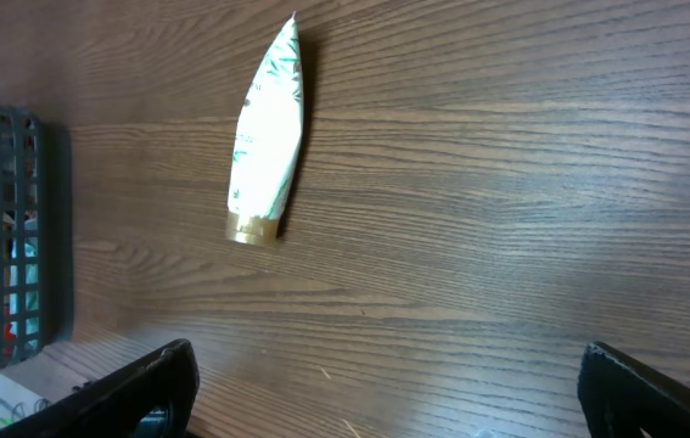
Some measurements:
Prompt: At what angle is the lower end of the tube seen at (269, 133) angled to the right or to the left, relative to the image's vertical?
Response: To the left by 11 deg

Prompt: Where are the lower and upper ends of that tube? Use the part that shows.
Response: (247, 243) and (292, 14)

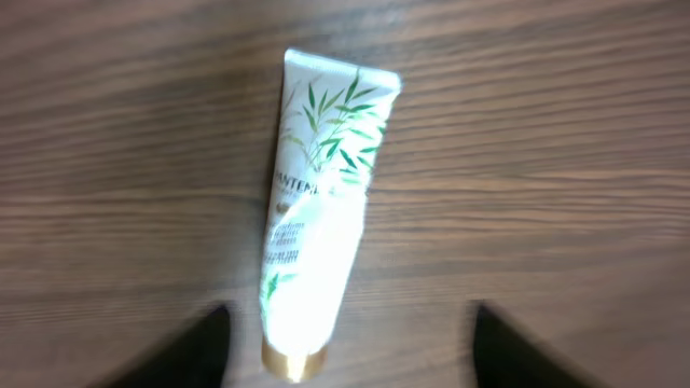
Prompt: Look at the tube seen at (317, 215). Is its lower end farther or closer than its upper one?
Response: Farther

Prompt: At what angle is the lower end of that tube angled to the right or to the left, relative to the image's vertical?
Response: To the left by 9 deg

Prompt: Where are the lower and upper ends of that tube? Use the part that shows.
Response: (290, 381) and (342, 59)

